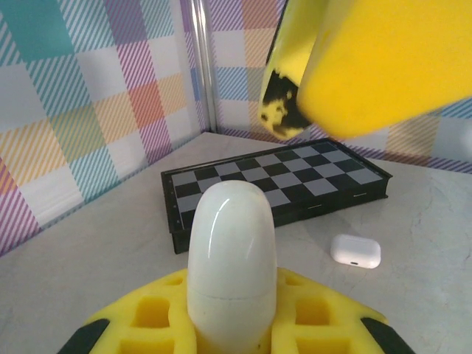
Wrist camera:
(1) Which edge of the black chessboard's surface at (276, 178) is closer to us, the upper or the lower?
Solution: Lower.
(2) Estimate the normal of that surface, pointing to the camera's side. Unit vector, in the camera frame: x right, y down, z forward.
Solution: [-0.08, -0.86, -0.51]
